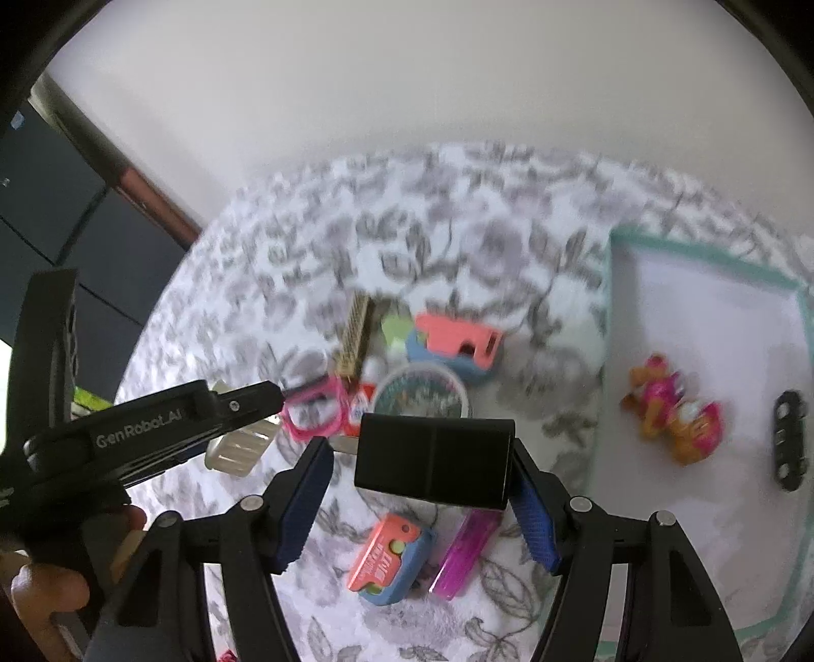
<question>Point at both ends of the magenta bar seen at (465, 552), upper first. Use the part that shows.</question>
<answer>(488, 506) and (439, 597)</answer>
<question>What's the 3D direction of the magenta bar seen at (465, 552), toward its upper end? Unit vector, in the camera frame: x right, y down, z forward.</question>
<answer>[0.42, -0.86, 0.29]</answer>
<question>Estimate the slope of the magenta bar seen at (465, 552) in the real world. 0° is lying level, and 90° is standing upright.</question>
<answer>0 degrees</answer>
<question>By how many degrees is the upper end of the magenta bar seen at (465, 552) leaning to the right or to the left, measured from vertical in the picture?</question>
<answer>28 degrees right</answer>
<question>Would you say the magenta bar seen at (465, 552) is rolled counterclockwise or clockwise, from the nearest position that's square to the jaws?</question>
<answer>CW</answer>
